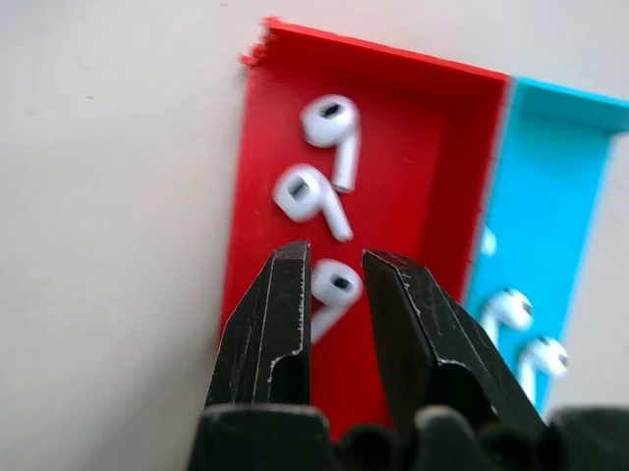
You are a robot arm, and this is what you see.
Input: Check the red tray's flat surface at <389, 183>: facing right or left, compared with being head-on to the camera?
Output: Right
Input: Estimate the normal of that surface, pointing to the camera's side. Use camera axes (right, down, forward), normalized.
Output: x=0.19, y=0.21, z=-0.96
